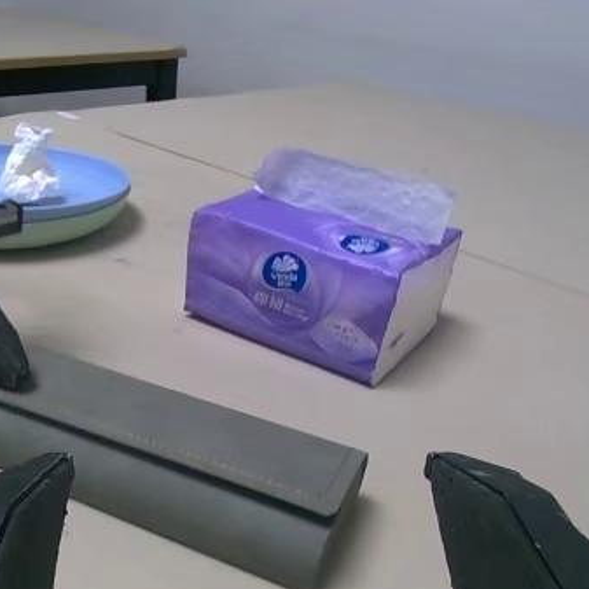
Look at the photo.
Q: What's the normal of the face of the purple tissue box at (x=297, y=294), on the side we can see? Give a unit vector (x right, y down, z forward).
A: (-0.47, 0.21, -0.86)
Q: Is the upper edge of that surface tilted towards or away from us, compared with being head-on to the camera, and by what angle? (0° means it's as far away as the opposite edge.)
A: 14 degrees towards us
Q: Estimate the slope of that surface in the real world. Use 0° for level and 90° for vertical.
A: 85 degrees
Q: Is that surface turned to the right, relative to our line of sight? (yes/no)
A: No
